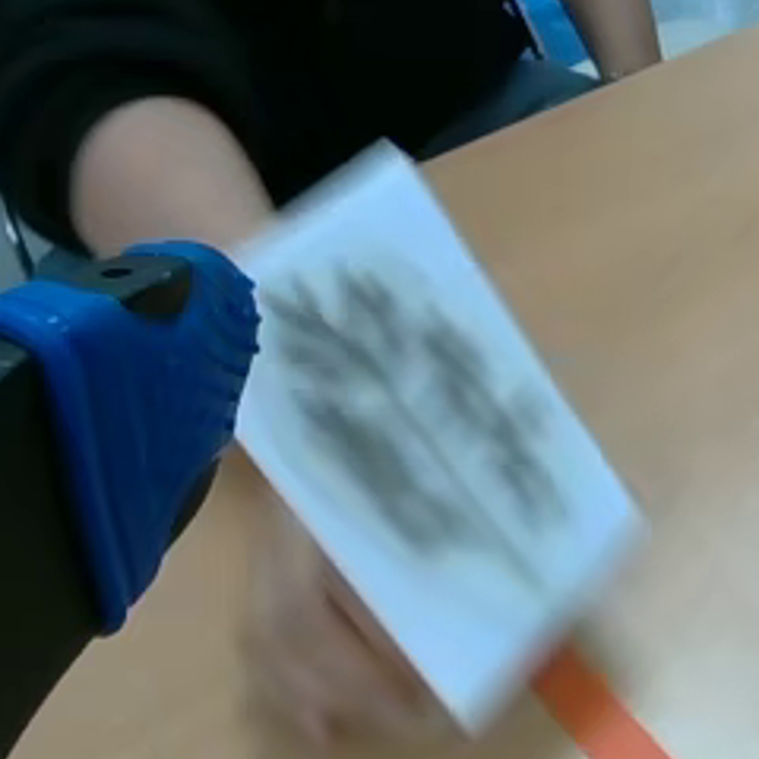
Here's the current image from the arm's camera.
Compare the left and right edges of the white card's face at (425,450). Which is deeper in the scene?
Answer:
The right edge
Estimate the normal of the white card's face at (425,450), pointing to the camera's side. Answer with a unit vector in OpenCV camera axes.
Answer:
(0.46, -0.08, -0.88)
